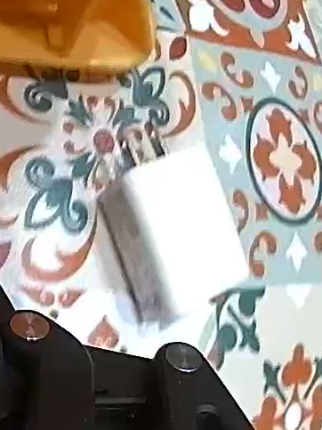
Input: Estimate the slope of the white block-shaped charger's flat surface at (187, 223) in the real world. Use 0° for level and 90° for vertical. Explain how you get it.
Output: Normal (right, down, forward): (0.50, -0.25, -0.83)
Up: (0.51, -0.28, -0.81)
Result: 2°
